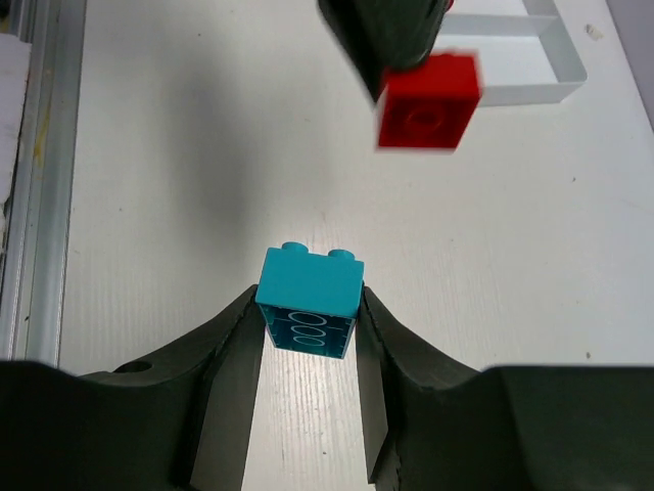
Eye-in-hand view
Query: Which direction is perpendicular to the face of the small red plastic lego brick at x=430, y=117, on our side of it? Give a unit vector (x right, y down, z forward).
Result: [-0.05, 0.80, -0.59]
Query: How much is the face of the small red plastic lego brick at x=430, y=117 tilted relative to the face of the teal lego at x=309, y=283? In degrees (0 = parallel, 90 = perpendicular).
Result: 76 degrees
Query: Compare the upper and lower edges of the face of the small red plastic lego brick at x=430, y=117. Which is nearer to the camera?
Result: The upper edge
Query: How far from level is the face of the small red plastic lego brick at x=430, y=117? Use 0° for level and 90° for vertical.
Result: 73 degrees
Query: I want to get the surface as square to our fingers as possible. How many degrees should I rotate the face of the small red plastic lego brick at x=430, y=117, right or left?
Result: Turn it right by 2 degrees
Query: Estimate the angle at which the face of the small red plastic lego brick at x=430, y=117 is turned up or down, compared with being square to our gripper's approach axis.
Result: Down by 4 degrees
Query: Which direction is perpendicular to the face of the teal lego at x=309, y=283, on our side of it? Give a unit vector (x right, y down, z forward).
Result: [0.05, -0.37, -0.93]
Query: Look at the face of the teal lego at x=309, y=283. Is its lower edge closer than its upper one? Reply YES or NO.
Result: YES
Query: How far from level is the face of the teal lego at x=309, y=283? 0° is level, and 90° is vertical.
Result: 13 degrees
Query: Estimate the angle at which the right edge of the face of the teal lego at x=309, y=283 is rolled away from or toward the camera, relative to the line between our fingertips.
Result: Away from the camera by 3 degrees
